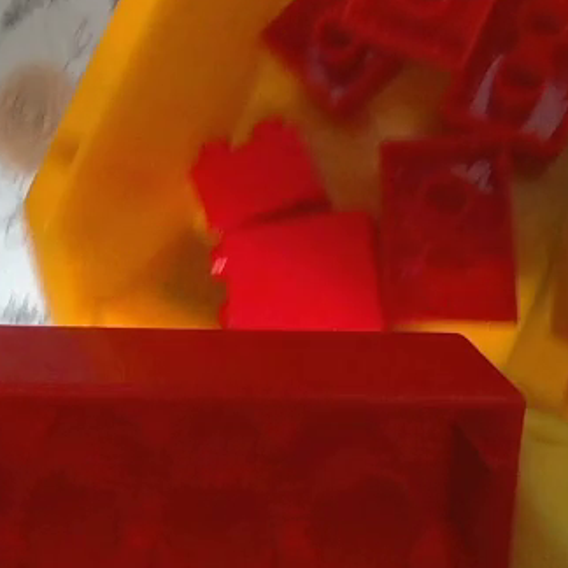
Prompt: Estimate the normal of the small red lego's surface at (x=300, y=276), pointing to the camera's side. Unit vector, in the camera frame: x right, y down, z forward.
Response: [-0.20, -0.03, -0.98]

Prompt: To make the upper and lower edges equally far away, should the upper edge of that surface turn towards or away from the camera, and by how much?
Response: turn it towards the camera by 3°

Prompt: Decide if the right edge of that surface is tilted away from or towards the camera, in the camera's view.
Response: towards the camera

